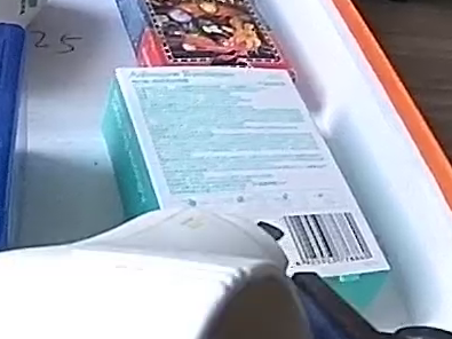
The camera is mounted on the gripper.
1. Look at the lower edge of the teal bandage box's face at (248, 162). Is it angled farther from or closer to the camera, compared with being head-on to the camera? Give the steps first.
Normal (right, down, forward): x=0.26, y=-0.69, z=-0.67
Result: closer
